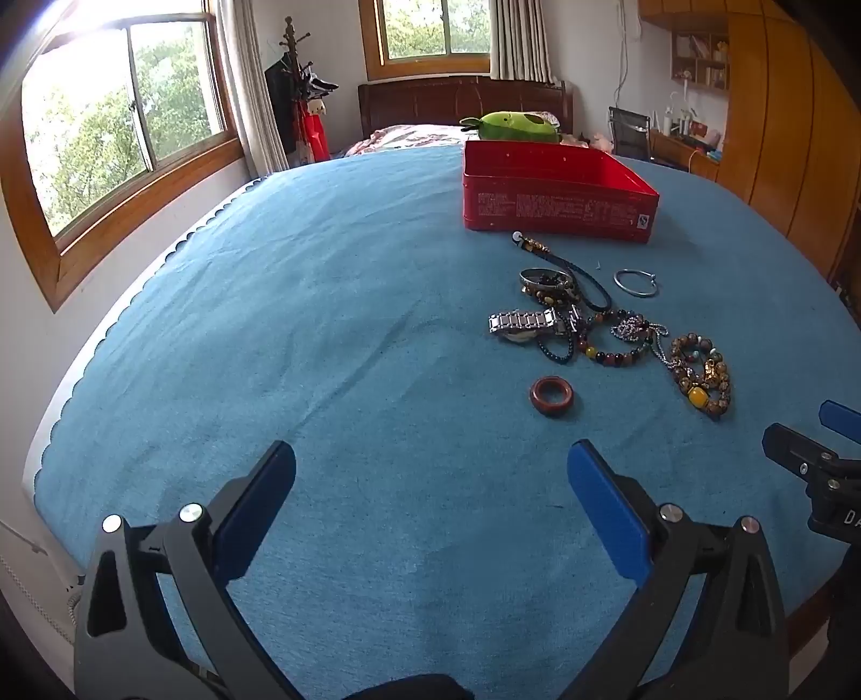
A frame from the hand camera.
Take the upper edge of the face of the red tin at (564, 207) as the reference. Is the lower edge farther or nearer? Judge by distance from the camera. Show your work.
Normal (right, down, forward): [-0.10, 0.70, -0.70]
Result: Farther.
